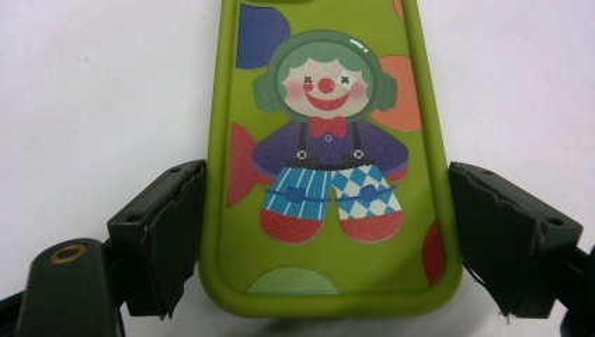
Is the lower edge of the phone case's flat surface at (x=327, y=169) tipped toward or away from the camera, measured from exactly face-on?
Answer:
toward
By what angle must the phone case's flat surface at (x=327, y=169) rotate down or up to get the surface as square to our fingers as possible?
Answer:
turn it 36 degrees down
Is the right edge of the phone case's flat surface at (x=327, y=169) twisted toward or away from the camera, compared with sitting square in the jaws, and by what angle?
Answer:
1 degree away
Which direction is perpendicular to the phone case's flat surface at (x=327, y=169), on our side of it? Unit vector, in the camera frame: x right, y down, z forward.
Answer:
x=0.02, y=-0.32, z=-0.95
